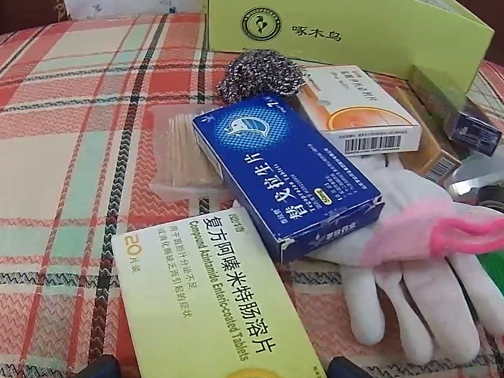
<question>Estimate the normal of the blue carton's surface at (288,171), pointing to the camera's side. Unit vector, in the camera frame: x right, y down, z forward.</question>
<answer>[-0.06, -0.72, -0.69]</answer>
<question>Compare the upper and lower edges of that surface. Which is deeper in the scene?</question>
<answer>The upper edge</answer>
